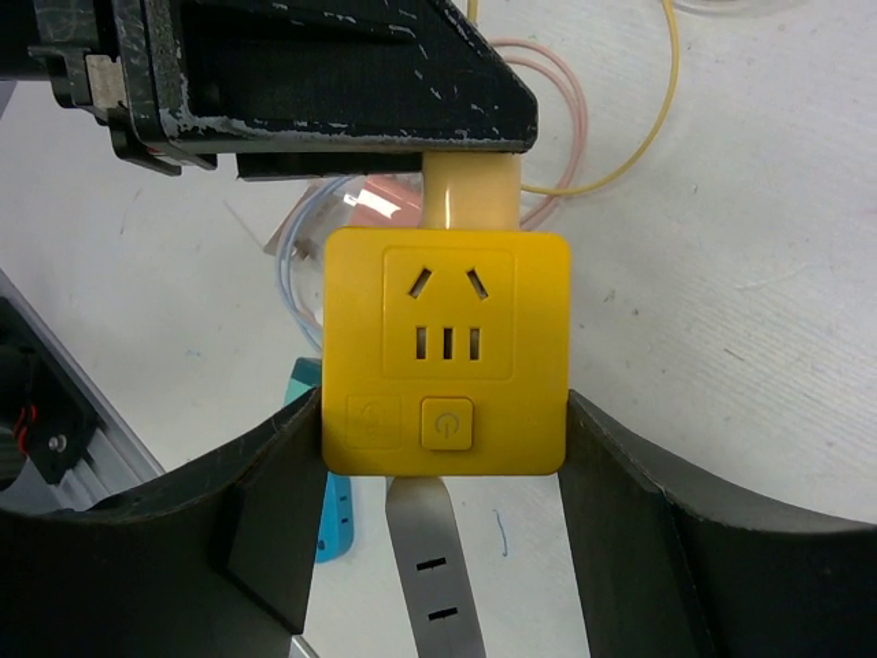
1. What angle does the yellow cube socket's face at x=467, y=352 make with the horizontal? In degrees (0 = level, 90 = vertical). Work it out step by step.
Normal (right, down, forward): (0.06, 0.00, -1.00)
Up: (-0.44, -0.13, -0.89)
Result: 30 degrees.
